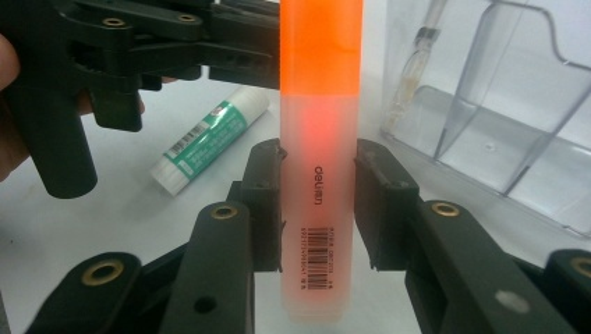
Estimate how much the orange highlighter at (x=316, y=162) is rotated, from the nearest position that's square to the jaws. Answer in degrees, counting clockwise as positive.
0

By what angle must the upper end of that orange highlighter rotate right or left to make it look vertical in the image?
Turn it left by 1 degree.

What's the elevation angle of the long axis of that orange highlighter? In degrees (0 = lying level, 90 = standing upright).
44 degrees.

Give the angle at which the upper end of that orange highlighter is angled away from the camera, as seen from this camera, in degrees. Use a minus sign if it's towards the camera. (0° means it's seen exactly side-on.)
-12

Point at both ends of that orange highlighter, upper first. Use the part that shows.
(x=319, y=0) and (x=314, y=321)

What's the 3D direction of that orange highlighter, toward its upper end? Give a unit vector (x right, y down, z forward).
[0.00, -0.98, -0.18]

